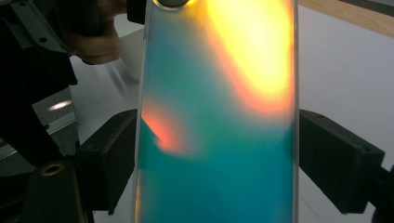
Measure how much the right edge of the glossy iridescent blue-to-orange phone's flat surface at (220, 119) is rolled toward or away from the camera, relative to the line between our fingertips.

0°

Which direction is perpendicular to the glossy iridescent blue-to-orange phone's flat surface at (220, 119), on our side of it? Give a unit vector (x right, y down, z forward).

(0.01, -0.08, -1.00)

